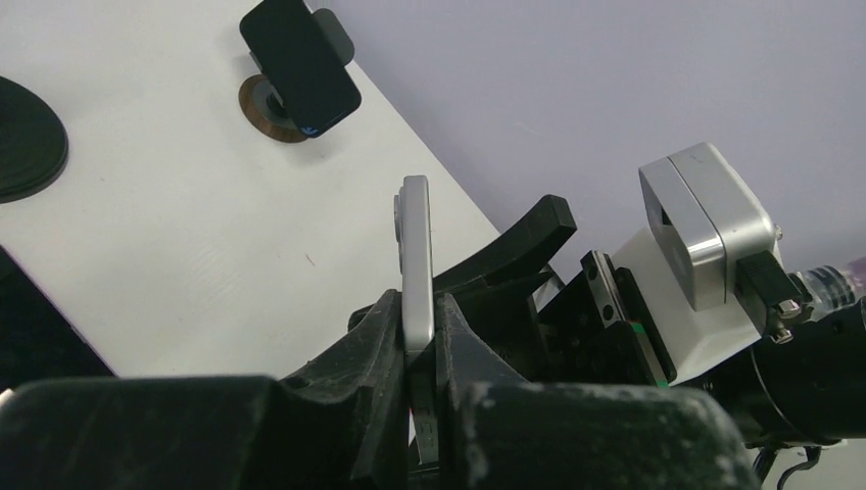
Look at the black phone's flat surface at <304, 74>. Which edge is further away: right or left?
left

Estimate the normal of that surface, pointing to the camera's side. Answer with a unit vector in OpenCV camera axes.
x=-0.19, y=0.12, z=-0.97

